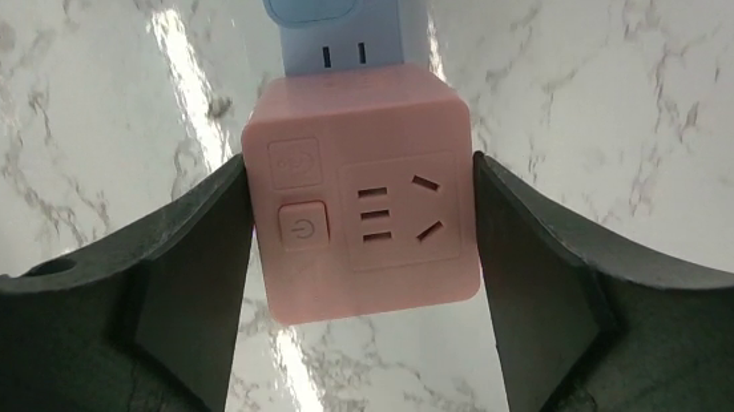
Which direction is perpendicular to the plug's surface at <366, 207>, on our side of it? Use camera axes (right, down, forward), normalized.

(0.10, 0.41, -0.91)

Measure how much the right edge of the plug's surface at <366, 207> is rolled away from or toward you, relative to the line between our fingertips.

Away by 6 degrees

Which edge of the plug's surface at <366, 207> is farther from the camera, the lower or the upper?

Lower

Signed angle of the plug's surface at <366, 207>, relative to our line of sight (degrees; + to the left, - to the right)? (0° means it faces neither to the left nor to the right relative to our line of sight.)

-6

